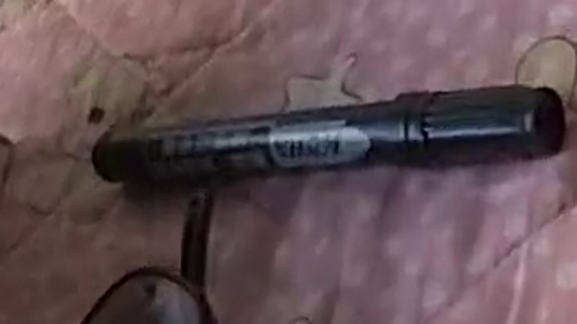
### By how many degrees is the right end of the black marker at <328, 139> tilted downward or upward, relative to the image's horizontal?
Upward by 6 degrees.

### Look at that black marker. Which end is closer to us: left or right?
The right end.

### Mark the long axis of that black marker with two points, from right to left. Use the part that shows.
<565, 116> and <93, 166>

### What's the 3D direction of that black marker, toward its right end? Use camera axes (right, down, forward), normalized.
[0.75, -0.07, -0.66]

